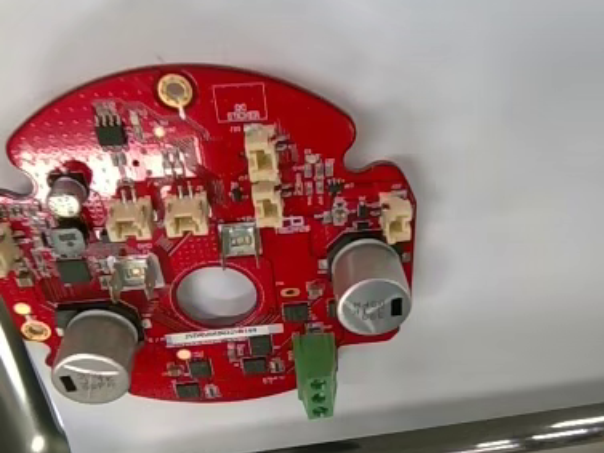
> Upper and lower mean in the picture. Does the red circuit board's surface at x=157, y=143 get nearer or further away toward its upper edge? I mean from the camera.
nearer
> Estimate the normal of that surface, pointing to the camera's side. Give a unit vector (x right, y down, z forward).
[0.07, 0.56, -0.82]
